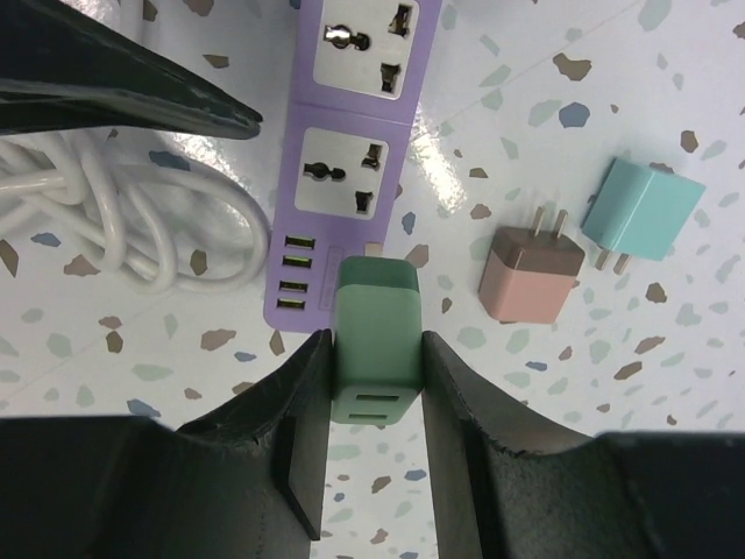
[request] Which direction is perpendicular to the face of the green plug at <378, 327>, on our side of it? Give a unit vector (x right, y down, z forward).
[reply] [0.15, -0.53, -0.83]
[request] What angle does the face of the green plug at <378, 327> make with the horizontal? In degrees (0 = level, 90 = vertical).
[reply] 60 degrees.
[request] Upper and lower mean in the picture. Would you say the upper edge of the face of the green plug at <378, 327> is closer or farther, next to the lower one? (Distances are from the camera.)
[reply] Farther.
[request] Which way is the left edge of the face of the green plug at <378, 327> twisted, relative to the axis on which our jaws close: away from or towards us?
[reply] Towards.
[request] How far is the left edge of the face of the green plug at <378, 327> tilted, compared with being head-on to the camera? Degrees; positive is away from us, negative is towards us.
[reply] -10
